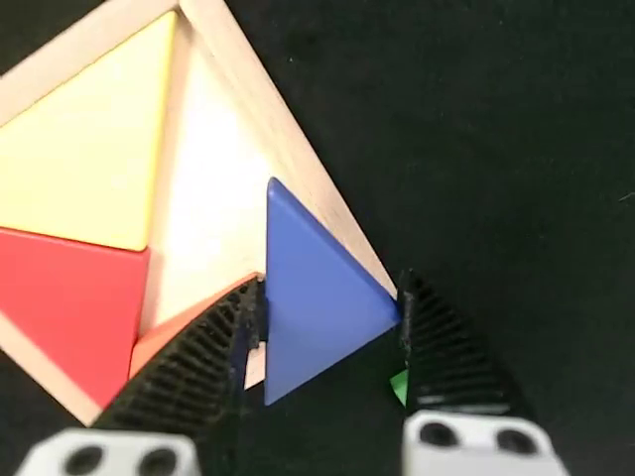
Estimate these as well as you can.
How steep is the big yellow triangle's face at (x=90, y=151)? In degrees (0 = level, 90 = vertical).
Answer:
1°
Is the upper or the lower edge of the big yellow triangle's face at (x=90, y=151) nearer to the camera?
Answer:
upper
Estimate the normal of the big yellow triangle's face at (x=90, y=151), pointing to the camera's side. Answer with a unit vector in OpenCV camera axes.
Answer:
(0.13, 0.36, -0.92)
